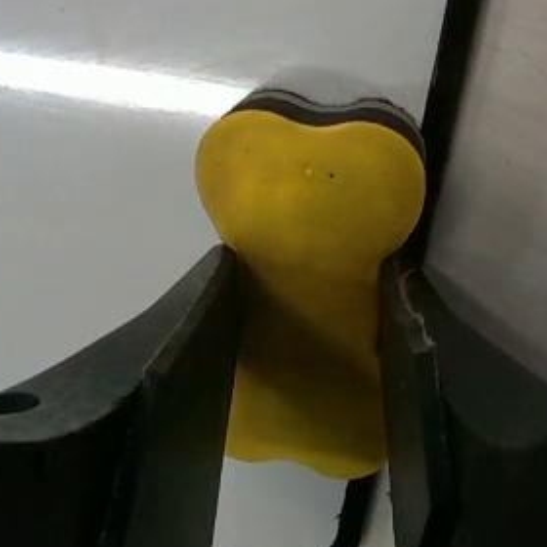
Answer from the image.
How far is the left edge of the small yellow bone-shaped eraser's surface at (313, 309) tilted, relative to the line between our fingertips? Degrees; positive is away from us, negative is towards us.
2

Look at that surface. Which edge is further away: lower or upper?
Lower

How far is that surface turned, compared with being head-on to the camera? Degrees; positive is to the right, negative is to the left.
-6

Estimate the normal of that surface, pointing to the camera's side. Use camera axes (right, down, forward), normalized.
(-0.13, 0.47, -0.87)

